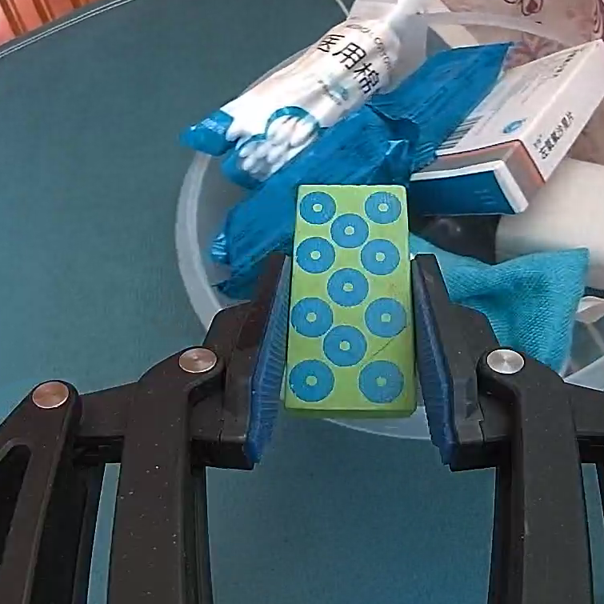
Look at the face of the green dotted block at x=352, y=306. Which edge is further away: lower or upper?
Upper.
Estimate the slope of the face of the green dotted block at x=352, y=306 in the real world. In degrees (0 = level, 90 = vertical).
17°.
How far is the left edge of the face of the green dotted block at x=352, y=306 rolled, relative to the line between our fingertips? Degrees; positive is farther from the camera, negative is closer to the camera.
2
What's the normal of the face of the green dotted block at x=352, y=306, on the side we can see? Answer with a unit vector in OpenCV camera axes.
x=-0.11, y=-0.23, z=-0.97
